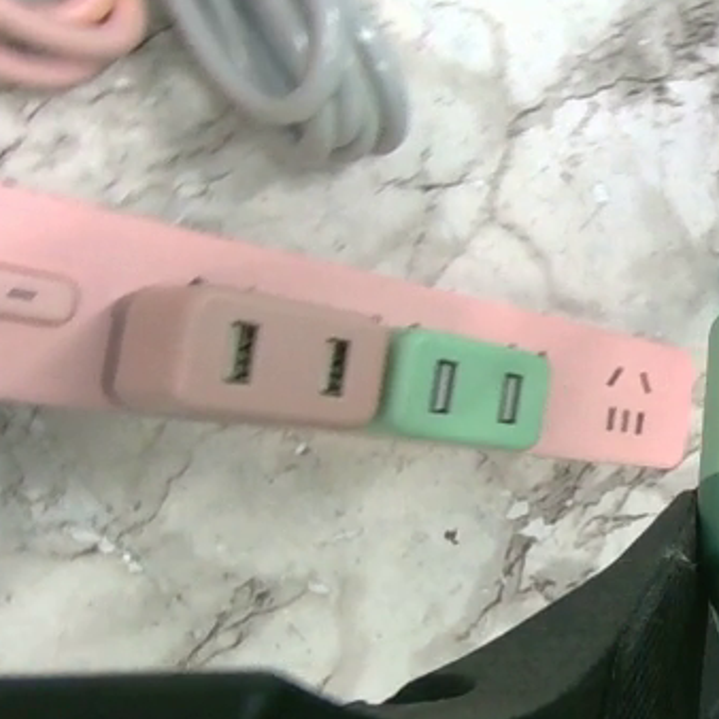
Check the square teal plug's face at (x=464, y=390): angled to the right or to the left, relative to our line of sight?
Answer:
to the right
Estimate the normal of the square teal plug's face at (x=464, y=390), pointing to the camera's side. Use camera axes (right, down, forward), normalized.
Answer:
[0.41, 0.01, -0.91]
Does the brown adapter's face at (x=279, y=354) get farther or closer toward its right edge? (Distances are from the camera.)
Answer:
farther
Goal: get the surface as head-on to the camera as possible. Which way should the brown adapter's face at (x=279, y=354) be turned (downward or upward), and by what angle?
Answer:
0 degrees
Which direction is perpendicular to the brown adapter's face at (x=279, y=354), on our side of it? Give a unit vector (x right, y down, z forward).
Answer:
[0.41, 0.00, -0.91]
